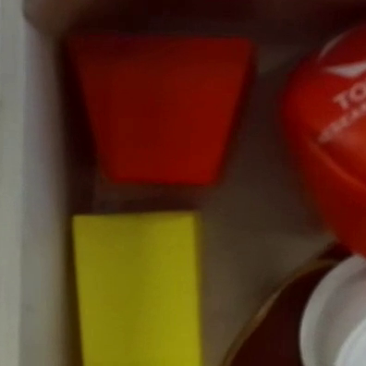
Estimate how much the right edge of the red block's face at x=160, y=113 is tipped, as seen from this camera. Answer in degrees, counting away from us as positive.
-6
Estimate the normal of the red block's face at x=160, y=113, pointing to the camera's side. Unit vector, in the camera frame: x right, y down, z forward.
x=-0.08, y=0.10, z=-0.99
